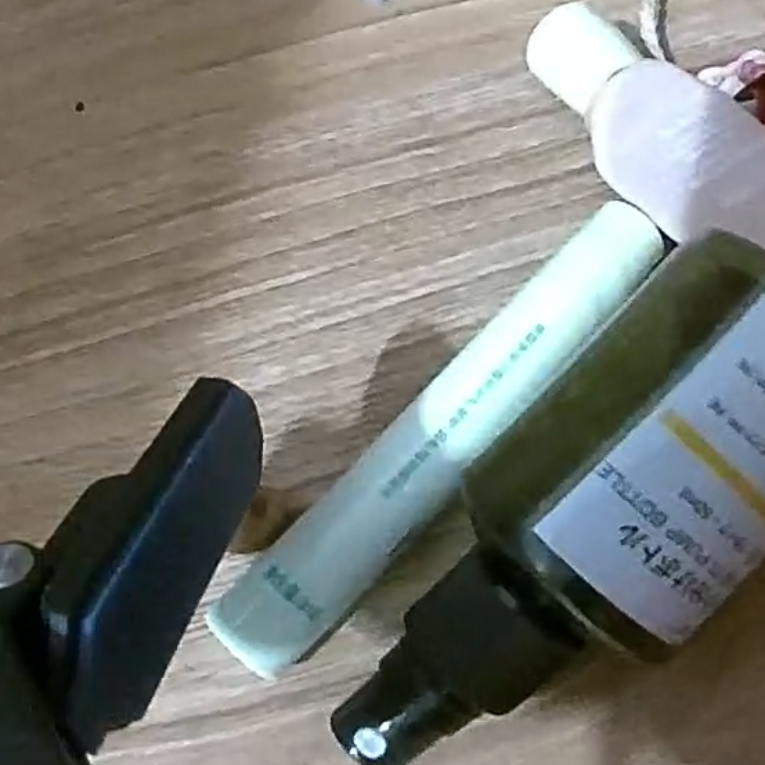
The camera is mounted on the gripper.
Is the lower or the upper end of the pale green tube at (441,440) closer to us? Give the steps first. Ends: upper (643,215); lower (235,657)
Axis, lower to upper (right, down, forward): x=0.68, y=-0.70, z=0.21
Result: lower
